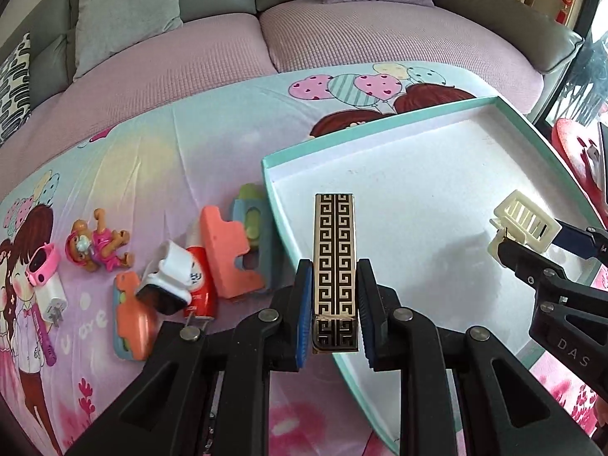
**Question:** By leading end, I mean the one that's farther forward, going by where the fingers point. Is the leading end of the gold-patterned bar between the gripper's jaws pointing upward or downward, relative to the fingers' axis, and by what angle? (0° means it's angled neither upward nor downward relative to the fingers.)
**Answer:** 43 degrees up

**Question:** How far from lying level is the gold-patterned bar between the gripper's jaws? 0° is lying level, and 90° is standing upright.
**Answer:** 1 degree

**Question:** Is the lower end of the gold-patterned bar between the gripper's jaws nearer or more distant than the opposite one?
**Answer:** nearer

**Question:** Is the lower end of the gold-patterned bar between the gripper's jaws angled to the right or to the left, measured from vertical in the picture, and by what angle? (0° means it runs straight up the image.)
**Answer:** 1 degree right

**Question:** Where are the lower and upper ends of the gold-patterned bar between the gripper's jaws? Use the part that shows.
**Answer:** (335, 352) and (333, 193)

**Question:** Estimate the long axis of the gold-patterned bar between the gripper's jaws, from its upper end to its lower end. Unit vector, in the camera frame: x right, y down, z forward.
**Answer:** x=-0.04, y=0.90, z=-0.44

